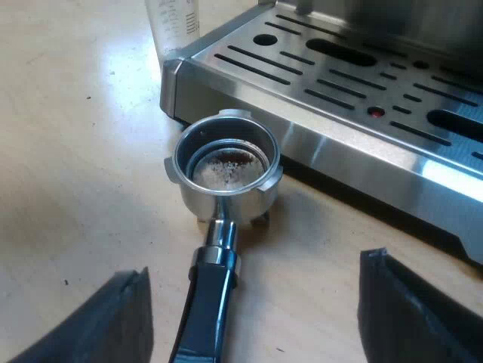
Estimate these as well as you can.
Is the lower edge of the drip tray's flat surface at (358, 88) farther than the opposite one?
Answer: no
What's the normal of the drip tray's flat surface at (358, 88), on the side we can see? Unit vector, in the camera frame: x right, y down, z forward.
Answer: [-0.04, -0.71, -0.70]
